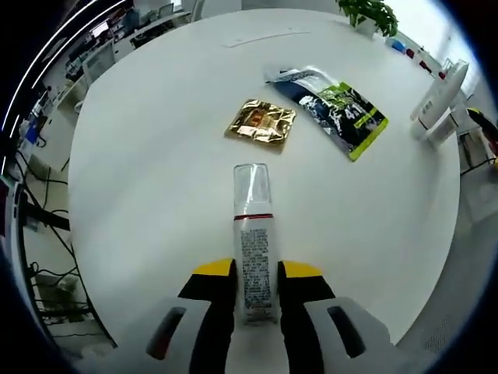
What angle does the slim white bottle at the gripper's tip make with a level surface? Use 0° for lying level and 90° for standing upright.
4°.
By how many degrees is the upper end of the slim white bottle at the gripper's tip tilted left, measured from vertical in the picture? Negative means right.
4
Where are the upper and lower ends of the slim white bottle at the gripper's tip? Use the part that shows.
249,164 and 260,324
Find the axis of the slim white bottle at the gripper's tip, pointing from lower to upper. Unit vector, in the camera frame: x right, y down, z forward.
x=-0.05, y=-0.91, z=0.42
